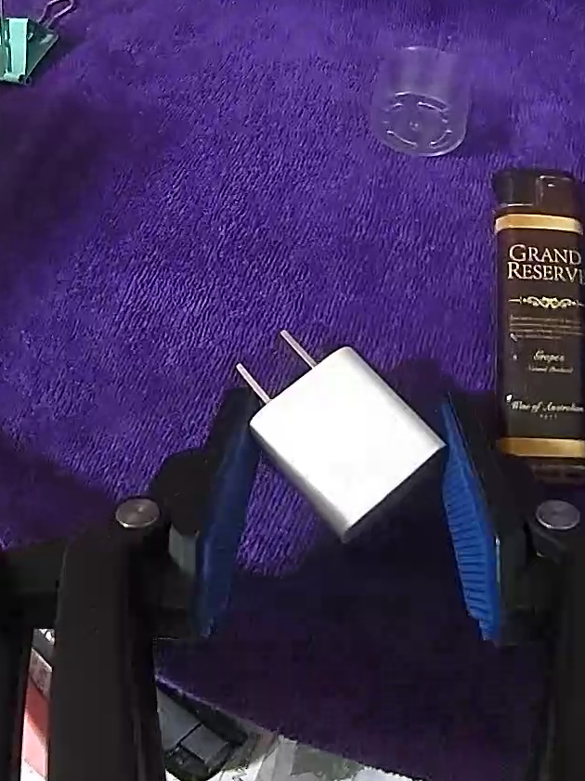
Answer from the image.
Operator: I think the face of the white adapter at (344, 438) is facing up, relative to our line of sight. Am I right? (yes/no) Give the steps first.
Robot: Normal (right, down, forward): (-0.14, -0.31, -0.94)
Result: yes
